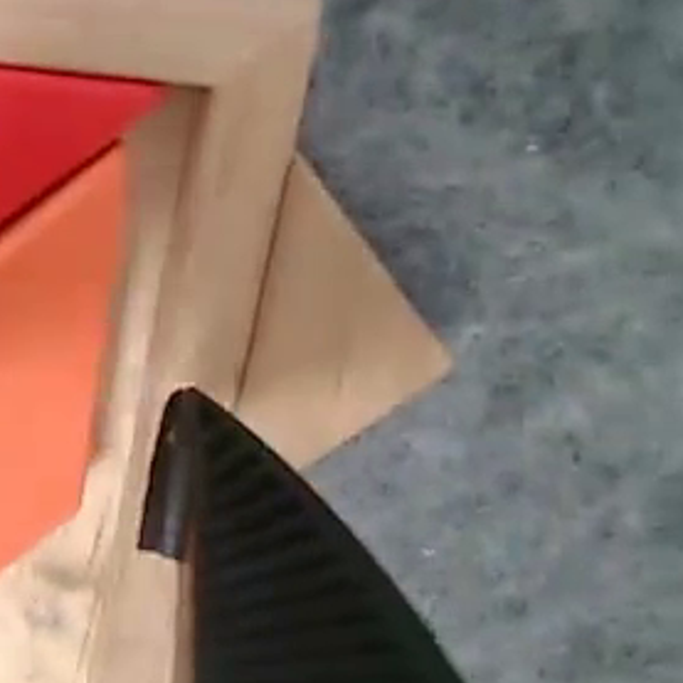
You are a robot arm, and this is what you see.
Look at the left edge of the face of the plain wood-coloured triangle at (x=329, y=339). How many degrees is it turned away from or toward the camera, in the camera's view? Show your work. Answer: Normal (right, down, forward): (0.21, 0.45, -0.87)
Result: toward by 13°
